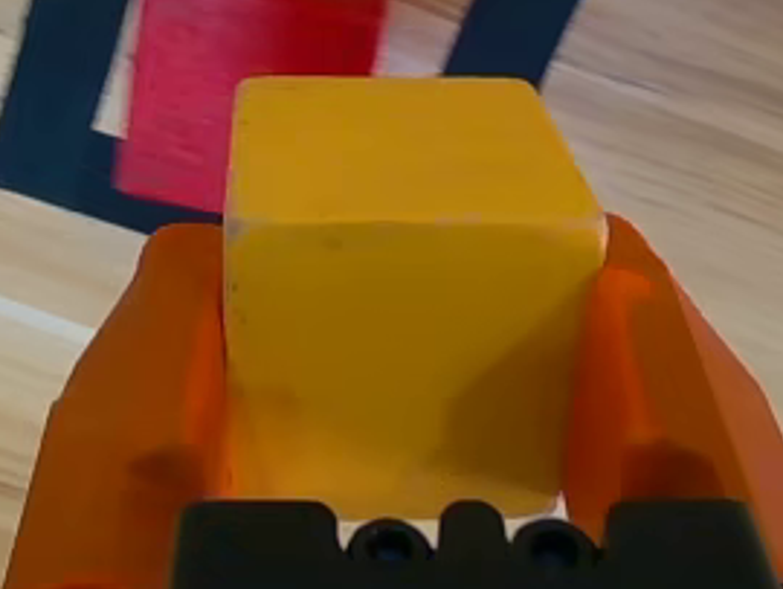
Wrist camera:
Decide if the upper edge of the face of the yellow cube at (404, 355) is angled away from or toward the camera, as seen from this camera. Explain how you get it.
Normal (right, down, forward): x=0.08, y=0.58, z=-0.81
Result: toward the camera
